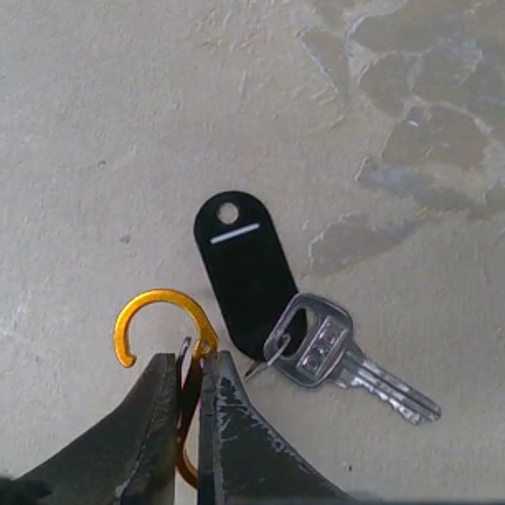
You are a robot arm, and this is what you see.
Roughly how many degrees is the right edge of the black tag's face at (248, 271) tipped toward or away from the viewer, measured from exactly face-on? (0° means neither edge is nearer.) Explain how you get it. Normal (right, down, forward): [0.07, -0.10, -0.99]
Result: 4 degrees away from the viewer
